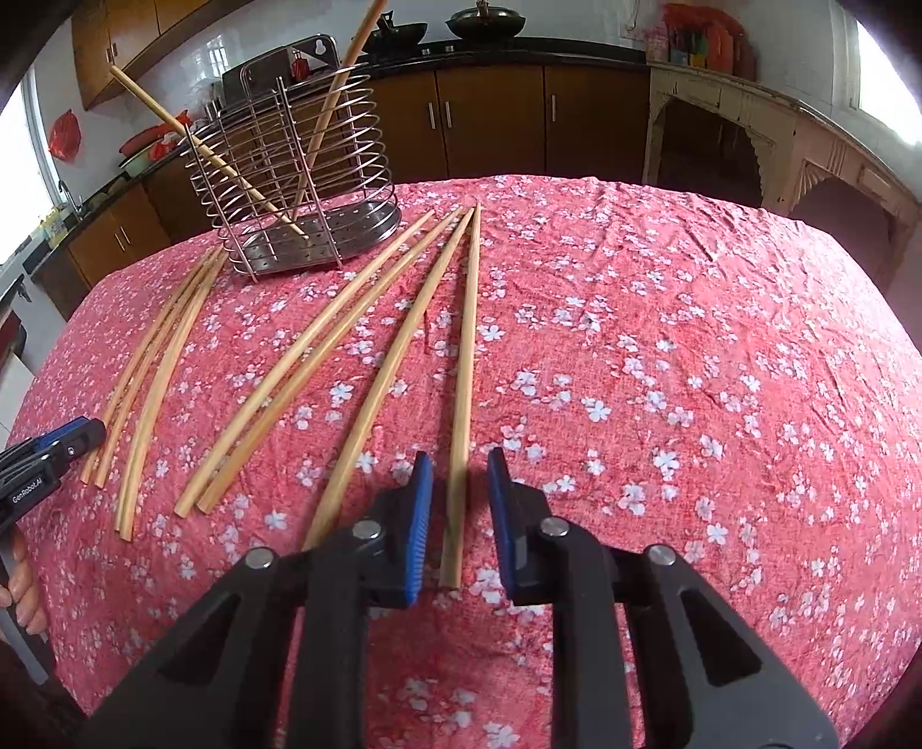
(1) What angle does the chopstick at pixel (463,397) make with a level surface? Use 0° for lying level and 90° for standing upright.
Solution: 1°
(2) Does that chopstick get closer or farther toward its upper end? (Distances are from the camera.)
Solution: farther
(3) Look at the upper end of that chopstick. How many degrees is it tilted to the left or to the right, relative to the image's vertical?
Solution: 4° right
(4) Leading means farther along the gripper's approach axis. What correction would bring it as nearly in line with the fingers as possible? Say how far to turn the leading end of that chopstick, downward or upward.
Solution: turn it 38° down
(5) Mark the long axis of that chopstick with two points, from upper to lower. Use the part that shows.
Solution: (477,204) and (449,589)
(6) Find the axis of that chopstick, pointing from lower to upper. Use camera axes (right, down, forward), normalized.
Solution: [0.06, -0.79, 0.61]
